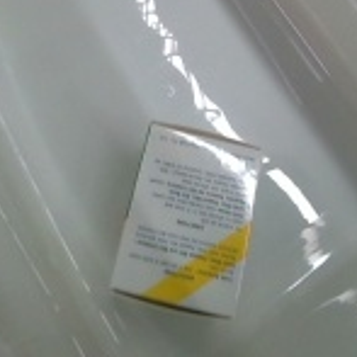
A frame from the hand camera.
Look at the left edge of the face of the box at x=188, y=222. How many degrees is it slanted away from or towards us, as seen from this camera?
5° towards
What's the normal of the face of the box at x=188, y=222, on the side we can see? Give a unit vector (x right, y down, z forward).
x=0.07, y=-0.15, z=-0.99
